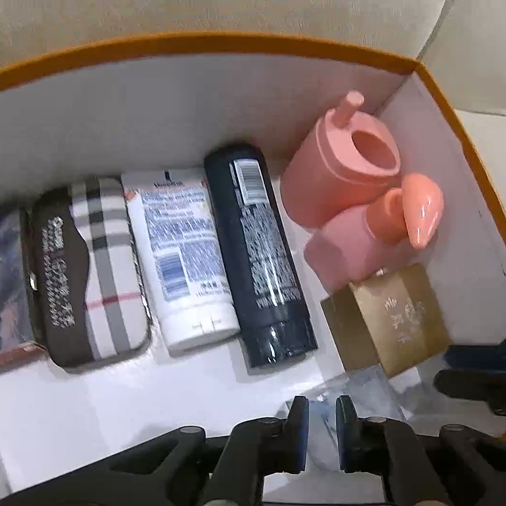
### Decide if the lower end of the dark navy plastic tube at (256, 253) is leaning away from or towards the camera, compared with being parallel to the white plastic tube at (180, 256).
Away.

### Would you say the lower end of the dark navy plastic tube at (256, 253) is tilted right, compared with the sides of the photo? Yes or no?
Yes.

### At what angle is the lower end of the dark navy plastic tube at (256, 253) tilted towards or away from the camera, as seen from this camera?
17° towards.

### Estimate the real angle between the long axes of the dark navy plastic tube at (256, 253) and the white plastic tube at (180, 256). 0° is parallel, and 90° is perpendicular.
11°.

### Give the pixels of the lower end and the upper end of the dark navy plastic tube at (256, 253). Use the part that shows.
(288, 362) and (228, 144)

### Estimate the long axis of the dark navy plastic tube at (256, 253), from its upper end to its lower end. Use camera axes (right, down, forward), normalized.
(0.26, 0.93, -0.27)

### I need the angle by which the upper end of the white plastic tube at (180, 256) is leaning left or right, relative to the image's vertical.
13° left.

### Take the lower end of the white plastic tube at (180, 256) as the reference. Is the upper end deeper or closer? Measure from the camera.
Deeper.

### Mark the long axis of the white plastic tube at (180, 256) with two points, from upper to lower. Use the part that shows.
(163, 165) and (204, 346)

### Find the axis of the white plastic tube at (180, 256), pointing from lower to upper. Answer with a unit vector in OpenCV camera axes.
(-0.29, -0.85, 0.45)

